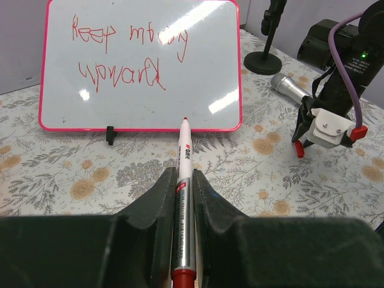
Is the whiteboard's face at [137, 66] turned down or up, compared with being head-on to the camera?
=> Up
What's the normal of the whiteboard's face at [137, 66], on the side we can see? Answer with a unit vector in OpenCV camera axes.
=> x=0.04, y=-0.10, z=-0.99
